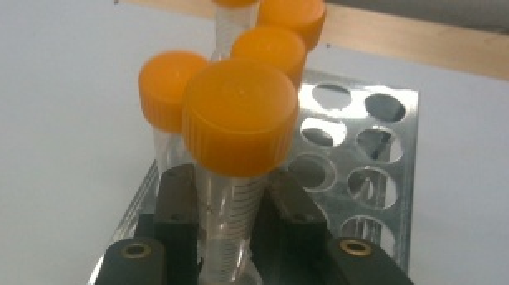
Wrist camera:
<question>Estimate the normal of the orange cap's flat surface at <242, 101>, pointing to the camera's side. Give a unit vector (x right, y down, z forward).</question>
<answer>x=0.11, y=-0.59, z=-0.80</answer>
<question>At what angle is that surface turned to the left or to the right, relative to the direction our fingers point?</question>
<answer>to the left by 2°</answer>
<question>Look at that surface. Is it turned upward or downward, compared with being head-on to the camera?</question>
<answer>upward</answer>
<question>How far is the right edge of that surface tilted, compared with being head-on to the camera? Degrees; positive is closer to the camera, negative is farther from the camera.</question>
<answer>-6</answer>
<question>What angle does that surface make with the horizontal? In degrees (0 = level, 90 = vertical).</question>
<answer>5°</answer>
